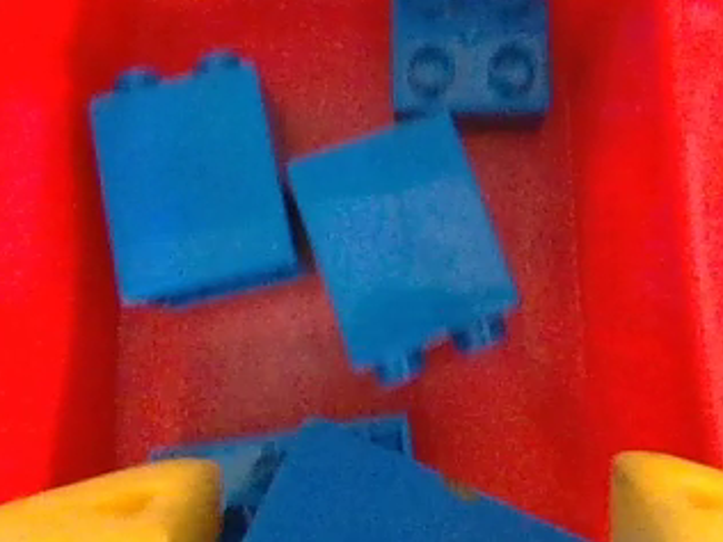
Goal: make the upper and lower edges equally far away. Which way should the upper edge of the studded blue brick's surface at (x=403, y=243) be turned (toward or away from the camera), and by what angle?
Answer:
Turn it toward the camera by 6 deg.
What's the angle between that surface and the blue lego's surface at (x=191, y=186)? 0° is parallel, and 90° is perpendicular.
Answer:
2 deg.
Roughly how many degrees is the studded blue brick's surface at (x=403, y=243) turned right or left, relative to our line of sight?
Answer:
0 deg.
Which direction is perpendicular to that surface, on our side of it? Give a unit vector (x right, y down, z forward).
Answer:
(-0.05, -0.07, -1.00)
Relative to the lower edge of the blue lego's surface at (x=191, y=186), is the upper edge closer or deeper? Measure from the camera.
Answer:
Deeper.
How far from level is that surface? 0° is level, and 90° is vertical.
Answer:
0 deg.
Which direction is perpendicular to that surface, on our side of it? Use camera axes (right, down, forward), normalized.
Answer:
(-0.07, -0.09, -0.99)
